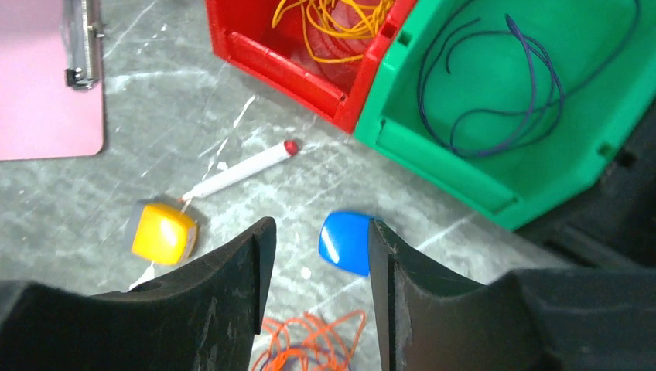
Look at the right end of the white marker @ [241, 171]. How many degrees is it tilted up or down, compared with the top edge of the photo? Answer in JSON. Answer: {"direction": "up", "degrees": 25}
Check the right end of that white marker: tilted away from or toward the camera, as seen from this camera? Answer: Toward
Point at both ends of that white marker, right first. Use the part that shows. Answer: [297, 145] and [180, 199]
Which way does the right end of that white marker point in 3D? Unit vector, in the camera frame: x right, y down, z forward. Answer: x=0.90, y=-0.39, z=-0.20
